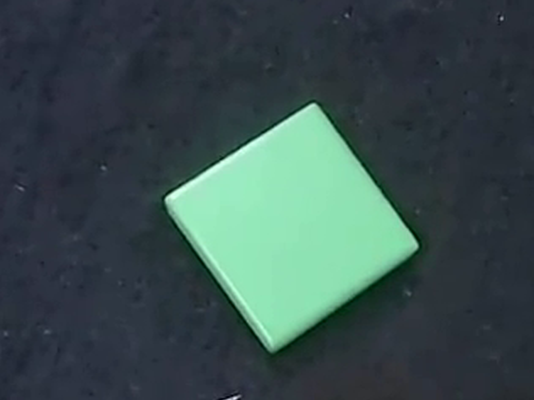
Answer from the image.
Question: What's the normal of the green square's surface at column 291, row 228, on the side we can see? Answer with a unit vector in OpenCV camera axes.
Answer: (0.03, -0.28, -0.96)

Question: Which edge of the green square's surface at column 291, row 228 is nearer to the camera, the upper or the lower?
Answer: The lower edge.

